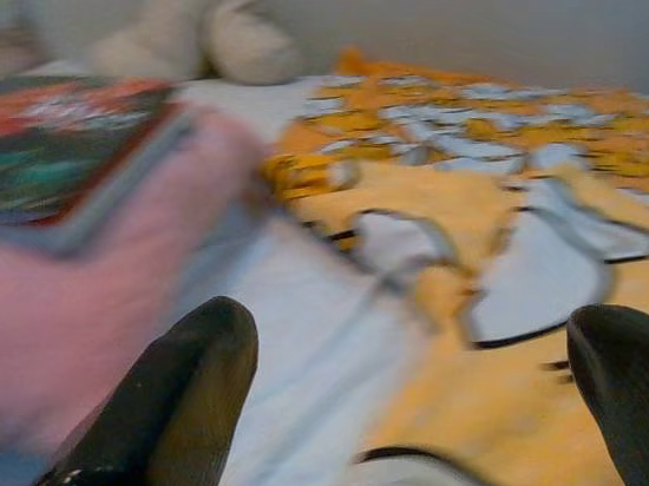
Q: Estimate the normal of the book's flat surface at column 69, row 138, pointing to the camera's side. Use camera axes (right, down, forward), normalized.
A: x=0.04, y=-0.80, z=-0.60
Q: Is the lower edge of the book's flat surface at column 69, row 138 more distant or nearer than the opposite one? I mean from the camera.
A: Nearer.
